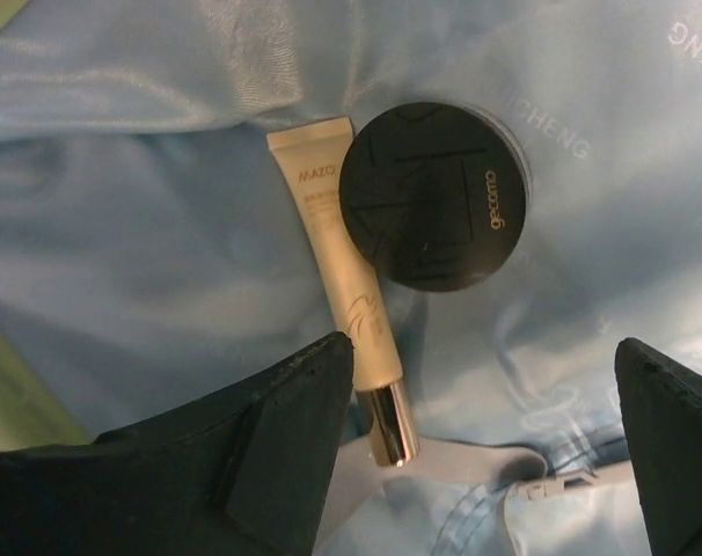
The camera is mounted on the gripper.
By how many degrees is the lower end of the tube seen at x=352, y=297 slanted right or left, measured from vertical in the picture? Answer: right by 19°
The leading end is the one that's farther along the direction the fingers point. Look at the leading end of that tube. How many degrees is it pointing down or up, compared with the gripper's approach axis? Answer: up by 43°
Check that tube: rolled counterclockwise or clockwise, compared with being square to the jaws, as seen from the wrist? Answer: counterclockwise
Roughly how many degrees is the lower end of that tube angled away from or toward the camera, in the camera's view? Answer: 0°
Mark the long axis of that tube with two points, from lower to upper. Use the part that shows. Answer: x=409, y=462 and x=294, y=126
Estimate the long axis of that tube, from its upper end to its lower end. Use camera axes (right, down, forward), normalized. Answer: x=0.31, y=0.95, z=-0.04
